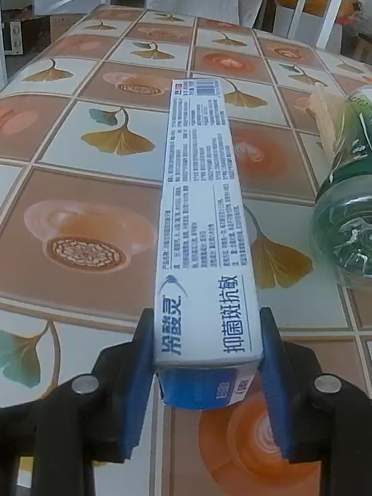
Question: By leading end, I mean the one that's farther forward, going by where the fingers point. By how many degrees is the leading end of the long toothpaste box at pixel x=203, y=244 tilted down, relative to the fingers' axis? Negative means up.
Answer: -33

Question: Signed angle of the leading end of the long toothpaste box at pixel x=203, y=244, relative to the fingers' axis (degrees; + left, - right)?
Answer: 3

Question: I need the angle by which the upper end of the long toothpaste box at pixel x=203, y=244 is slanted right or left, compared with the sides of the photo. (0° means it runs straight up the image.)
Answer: left by 3 degrees

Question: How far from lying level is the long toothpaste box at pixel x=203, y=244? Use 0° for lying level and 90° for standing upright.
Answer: 0 degrees

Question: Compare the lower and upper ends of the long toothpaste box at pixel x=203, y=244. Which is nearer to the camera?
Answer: lower

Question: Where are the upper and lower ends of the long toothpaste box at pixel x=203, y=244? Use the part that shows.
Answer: x=196, y=79 and x=211, y=409

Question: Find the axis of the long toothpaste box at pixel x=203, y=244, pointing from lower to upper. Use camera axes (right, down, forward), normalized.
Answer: [0.00, -0.77, 0.64]

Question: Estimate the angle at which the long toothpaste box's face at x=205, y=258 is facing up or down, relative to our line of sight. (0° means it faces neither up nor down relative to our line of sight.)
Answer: up by 38 degrees

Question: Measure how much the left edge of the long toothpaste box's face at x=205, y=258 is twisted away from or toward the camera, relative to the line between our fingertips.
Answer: away by 4 degrees

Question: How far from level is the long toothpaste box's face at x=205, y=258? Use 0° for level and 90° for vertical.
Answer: 13 degrees

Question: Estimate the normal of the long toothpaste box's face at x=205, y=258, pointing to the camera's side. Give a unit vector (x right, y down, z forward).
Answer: [-0.10, -0.63, -0.77]

